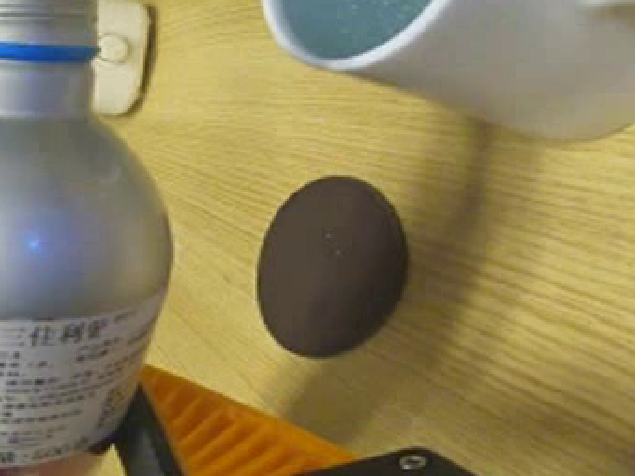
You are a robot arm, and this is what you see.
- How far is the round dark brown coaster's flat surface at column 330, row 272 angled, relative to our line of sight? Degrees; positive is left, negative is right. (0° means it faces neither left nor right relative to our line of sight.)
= 48
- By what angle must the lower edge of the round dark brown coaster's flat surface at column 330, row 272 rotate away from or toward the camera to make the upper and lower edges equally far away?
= turn it 3° away from the camera
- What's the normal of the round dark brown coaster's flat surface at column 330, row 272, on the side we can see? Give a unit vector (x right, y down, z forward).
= [-0.76, -0.06, -0.65]
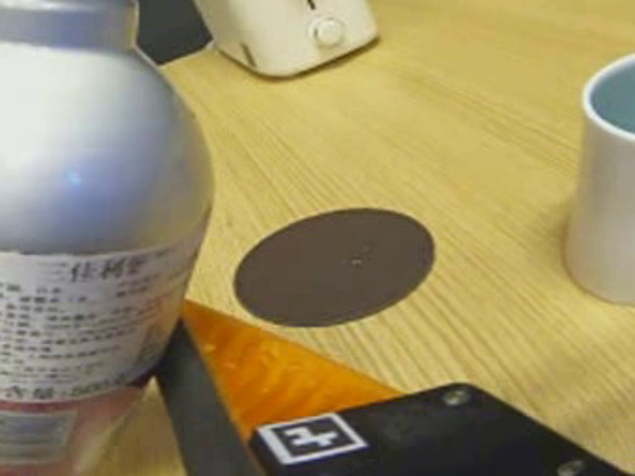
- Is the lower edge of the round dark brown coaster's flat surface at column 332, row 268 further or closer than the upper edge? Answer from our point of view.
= closer
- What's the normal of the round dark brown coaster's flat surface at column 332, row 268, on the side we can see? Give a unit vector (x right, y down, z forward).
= [-0.25, -0.75, -0.61]
